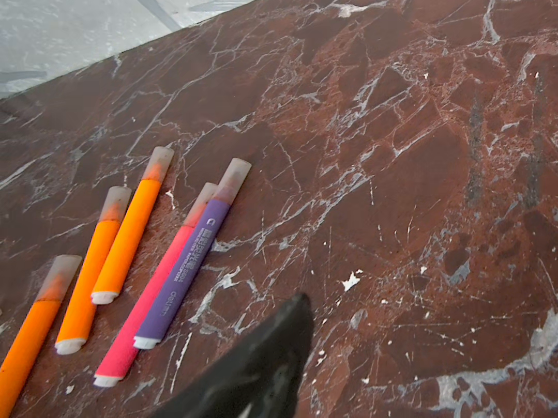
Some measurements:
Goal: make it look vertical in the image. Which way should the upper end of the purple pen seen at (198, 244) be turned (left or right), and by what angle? Turn it left by 28°.
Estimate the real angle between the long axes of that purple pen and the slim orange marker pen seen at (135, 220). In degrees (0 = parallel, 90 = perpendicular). 19°.
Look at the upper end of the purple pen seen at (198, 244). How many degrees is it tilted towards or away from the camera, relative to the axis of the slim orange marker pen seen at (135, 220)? Towards the camera by 16°.
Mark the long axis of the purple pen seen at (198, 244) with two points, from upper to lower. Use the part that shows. (243, 160) and (142, 349)
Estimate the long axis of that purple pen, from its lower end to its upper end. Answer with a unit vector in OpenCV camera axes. [0.34, -0.92, 0.22]
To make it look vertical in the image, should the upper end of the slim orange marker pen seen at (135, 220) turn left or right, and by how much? Turn it left by 23°.
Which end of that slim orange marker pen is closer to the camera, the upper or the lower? The lower end.
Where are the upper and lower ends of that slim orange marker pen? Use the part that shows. (165, 147) and (100, 304)
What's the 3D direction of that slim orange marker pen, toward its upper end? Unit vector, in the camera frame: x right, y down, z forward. [0.09, -0.89, 0.45]
